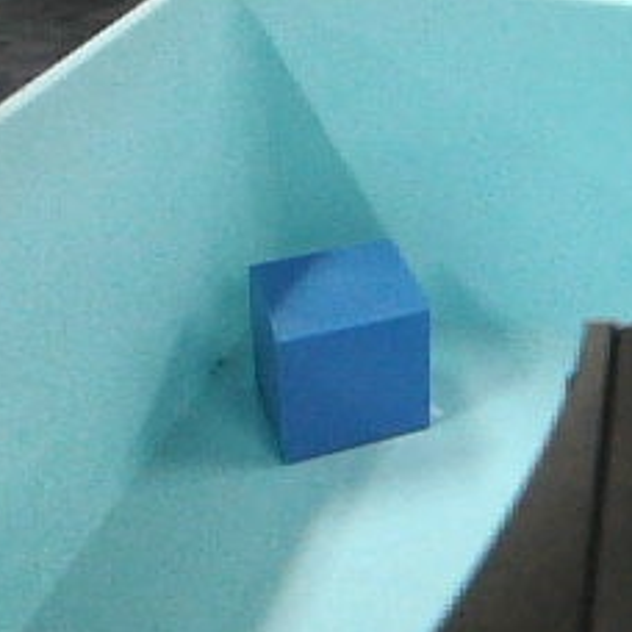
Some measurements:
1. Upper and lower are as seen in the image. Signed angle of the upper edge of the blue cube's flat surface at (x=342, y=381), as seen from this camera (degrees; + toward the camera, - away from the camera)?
34
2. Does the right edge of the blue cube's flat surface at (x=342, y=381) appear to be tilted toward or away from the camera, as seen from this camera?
away
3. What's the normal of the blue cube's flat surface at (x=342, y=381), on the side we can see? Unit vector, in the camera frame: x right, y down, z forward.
x=0.23, y=0.51, z=-0.83
